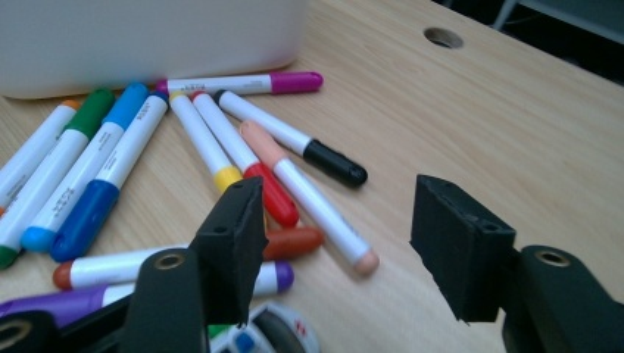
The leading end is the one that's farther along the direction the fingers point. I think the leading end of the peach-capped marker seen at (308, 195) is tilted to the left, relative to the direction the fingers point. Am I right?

Yep.

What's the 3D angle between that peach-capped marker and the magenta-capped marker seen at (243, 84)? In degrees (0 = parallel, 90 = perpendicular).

67 degrees.

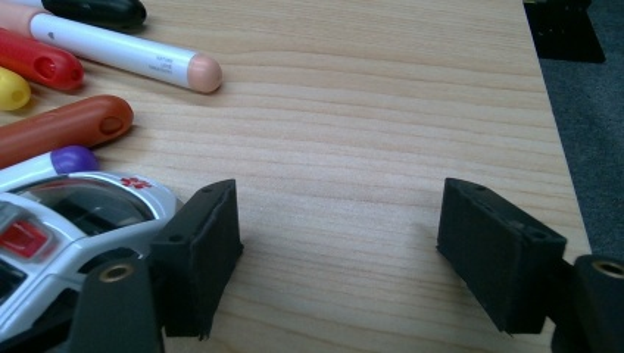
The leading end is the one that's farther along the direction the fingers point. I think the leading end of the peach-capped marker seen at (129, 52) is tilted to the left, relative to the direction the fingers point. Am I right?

Yep.

